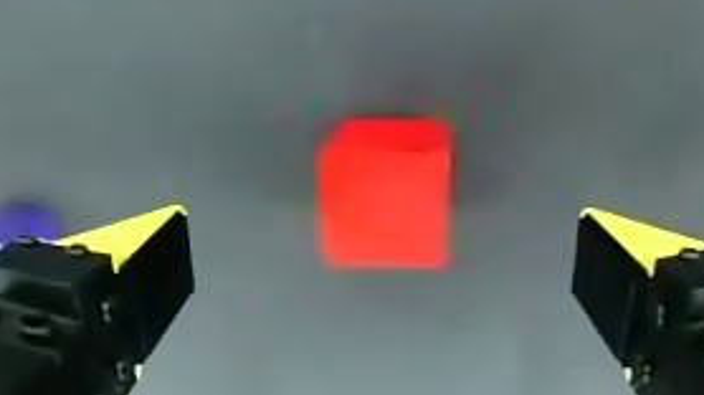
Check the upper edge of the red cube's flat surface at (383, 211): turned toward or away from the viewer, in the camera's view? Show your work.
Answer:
Normal (right, down, forward): x=-0.18, y=0.37, z=-0.91
Result: Toward
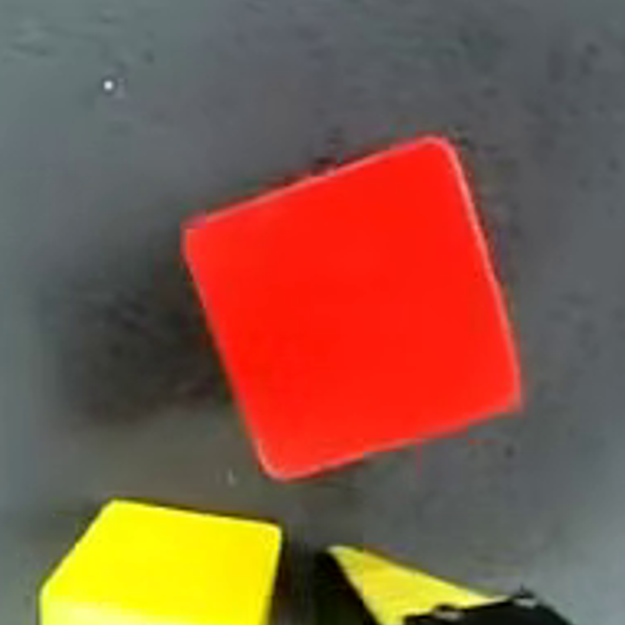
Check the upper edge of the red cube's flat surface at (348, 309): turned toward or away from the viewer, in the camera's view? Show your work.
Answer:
Normal (right, down, forward): x=-0.04, y=0.21, z=-0.98
Result: Toward
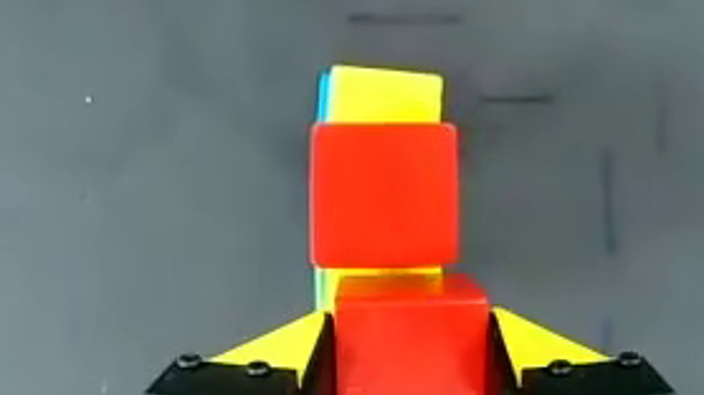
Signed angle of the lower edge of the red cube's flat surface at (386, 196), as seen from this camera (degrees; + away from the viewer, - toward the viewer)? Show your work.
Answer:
Normal (right, down, forward): x=0.01, y=0.03, z=-1.00
Result: 1
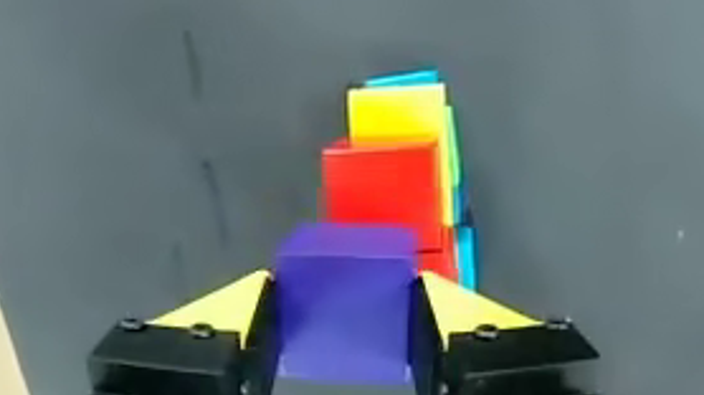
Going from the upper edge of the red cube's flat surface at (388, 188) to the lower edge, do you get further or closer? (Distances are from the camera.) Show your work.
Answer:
Normal (right, down, forward): x=-0.18, y=0.18, z=-0.97
Result: Further
